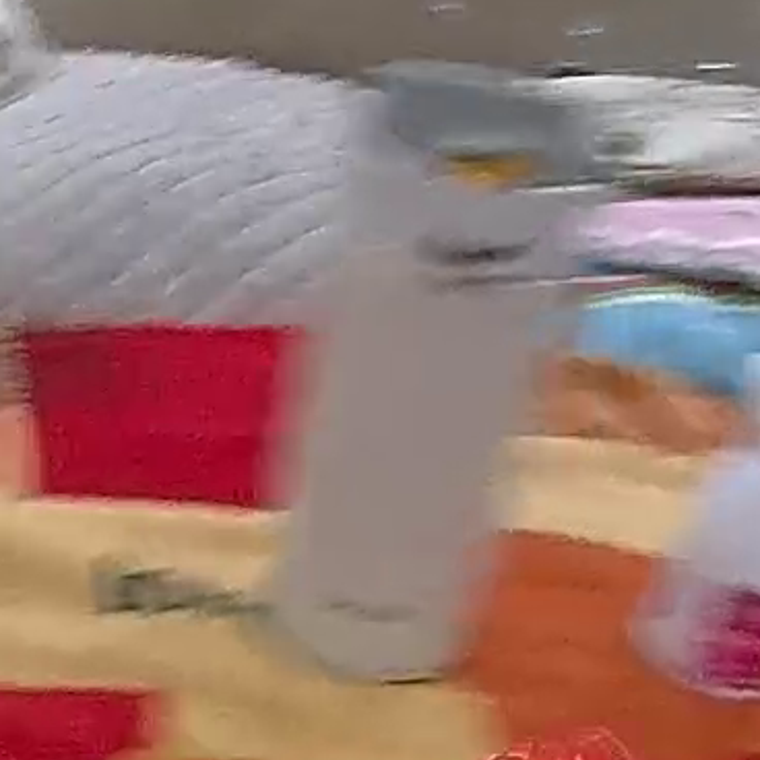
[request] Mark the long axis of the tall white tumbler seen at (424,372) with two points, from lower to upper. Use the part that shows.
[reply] (347,677) and (506,72)
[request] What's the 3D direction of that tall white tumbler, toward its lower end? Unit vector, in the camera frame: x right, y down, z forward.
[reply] (-0.20, 0.88, 0.44)
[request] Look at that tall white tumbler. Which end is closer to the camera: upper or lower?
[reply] Upper
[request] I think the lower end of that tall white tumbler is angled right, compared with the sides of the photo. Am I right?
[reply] No
